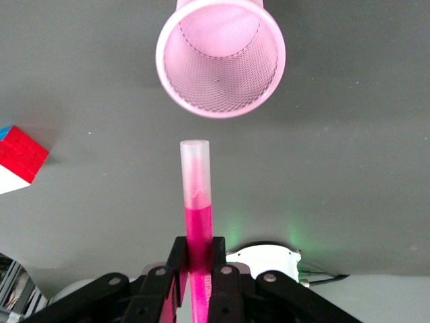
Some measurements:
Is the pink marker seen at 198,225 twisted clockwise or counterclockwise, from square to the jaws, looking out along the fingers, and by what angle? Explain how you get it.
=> Ends: lower 203,322; upper 193,140
Axis, upper to lower (right, down, forward): (0.04, 0.98, 0.19)
Fingers: (0.01, -0.08, 1.00)
Result: CCW by 1 deg
